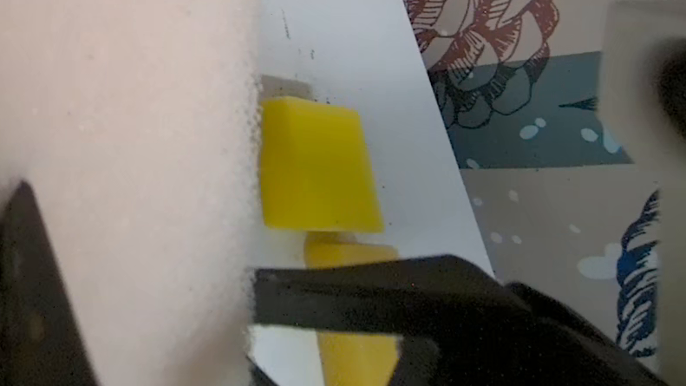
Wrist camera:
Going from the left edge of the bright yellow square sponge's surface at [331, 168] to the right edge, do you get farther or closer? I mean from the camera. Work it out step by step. Normal (right, down, forward): (0.85, -0.07, -0.53)
Result: Farther.
